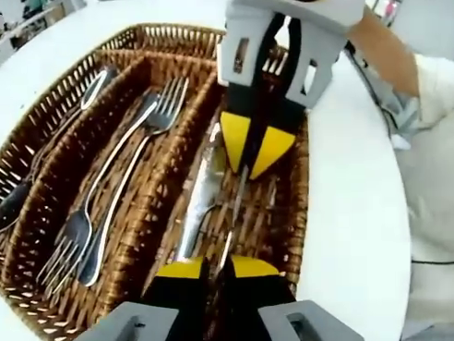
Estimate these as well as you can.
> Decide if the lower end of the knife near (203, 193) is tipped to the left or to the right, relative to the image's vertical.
Left.
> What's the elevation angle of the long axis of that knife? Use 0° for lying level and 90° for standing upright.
0 deg.
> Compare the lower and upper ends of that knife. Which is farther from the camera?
Upper.
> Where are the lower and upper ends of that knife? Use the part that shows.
(181, 262) and (225, 124)
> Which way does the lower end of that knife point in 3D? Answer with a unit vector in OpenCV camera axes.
x=-0.22, y=0.83, z=-0.50
